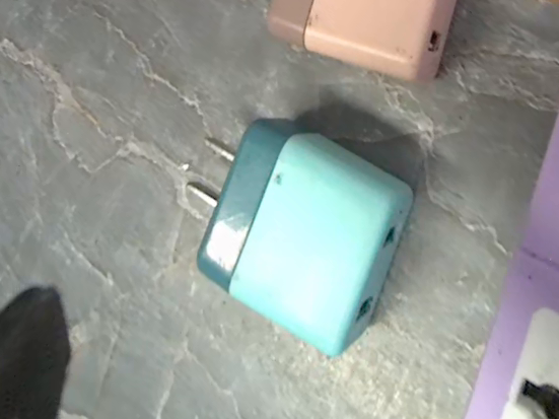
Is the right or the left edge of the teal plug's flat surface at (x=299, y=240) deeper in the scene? The left edge
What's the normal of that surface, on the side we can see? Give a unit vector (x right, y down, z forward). x=-0.41, y=0.09, z=-0.91
